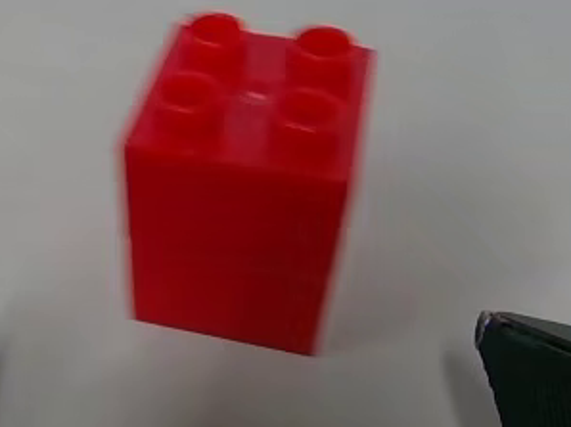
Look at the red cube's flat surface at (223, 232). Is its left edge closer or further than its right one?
further

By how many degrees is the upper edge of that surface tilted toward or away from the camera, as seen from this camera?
44° toward the camera

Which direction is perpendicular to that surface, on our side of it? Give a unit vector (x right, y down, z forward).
x=-0.12, y=0.67, z=-0.73

